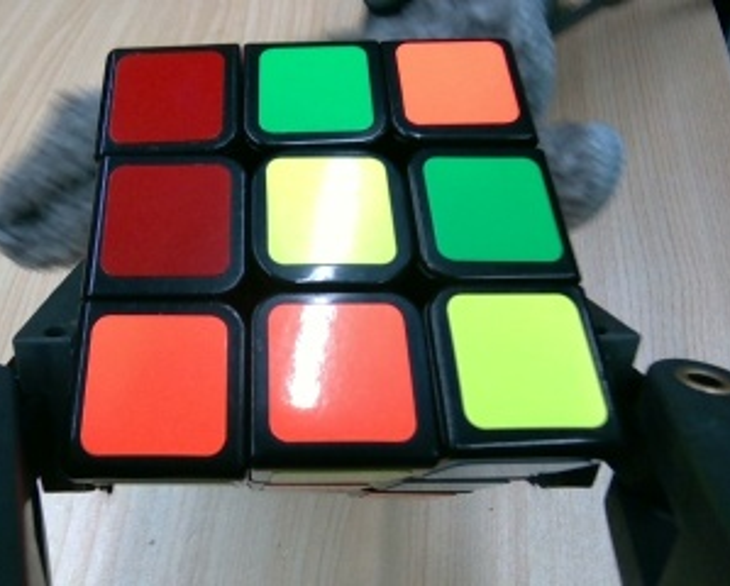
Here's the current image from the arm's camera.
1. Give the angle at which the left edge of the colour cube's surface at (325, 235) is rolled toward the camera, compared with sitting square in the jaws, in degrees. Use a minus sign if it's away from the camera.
-1
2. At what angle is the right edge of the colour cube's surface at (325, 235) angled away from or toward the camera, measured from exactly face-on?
5 degrees away from the camera
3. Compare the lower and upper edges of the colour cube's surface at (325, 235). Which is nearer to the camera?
the lower edge
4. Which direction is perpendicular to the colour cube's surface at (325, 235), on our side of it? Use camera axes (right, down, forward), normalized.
[0.15, -0.37, -0.92]
